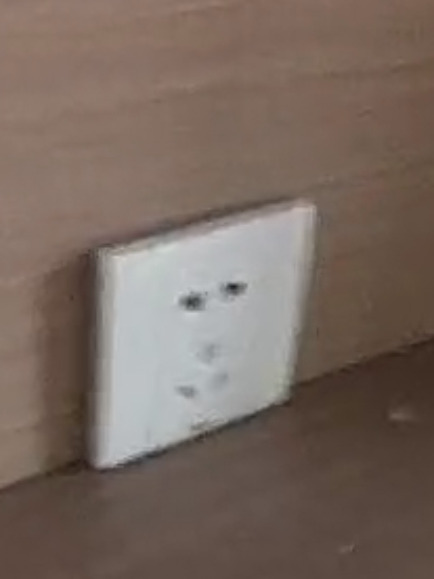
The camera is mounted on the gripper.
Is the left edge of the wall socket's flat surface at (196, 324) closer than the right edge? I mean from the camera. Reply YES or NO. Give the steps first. Normal (right, down, forward): [0.60, 0.44, -0.67]
Result: YES
